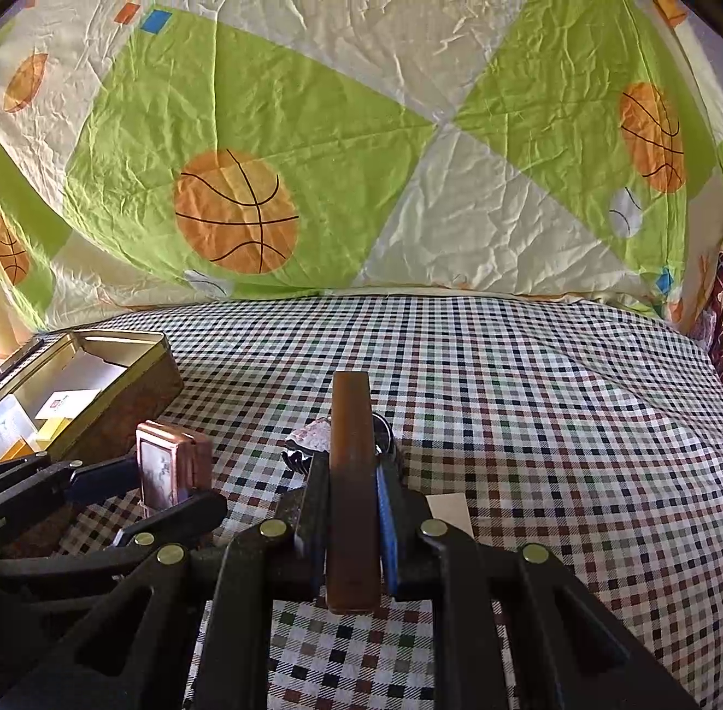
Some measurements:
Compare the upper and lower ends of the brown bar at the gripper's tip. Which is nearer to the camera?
The lower end.
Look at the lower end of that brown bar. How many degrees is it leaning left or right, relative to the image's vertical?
Right by 1°.
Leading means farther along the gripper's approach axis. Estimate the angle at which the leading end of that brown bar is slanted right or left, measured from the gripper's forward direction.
0°.
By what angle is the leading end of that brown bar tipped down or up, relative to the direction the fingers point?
Up by 26°.
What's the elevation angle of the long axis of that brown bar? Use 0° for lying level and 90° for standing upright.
6°.
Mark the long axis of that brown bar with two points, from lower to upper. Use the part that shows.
353,613 and 350,371
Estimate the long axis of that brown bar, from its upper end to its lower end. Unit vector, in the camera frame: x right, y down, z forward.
(0.04, 0.61, -0.79)
